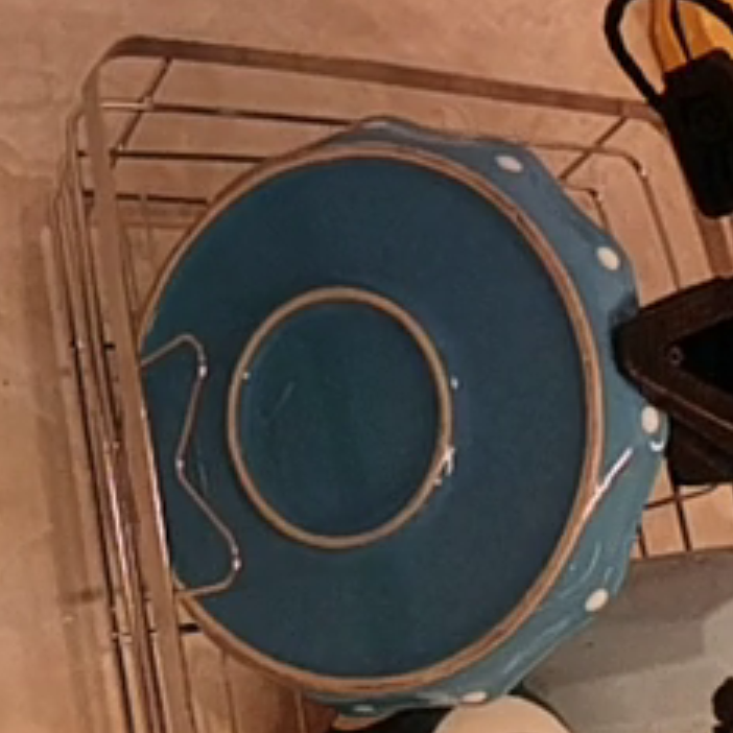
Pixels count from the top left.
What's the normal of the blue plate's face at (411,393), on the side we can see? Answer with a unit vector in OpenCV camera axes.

[-0.51, -0.02, -0.86]

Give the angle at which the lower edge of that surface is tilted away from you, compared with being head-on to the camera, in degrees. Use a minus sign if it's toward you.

0

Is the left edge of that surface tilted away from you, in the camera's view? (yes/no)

Yes.

